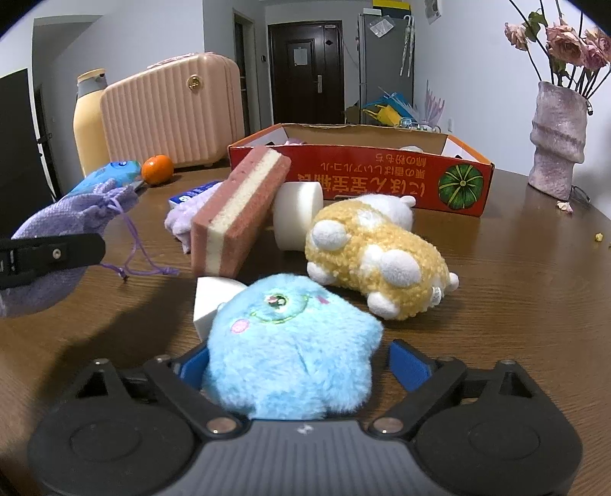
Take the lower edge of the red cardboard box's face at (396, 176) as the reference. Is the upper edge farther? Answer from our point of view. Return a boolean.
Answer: false
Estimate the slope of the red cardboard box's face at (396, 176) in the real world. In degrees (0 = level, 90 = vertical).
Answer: 88°
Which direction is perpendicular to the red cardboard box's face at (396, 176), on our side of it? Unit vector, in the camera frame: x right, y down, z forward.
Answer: x=-0.21, y=0.55, z=-0.81
